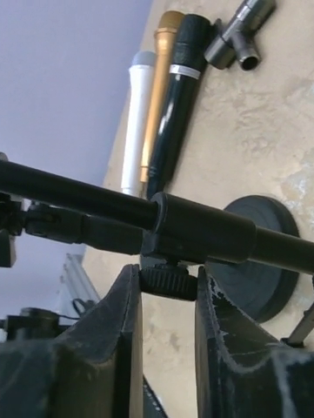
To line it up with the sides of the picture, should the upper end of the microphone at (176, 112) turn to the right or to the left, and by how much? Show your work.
Ends: upper (199, 15); lower (155, 199)
Result: Turn it left by 14 deg.
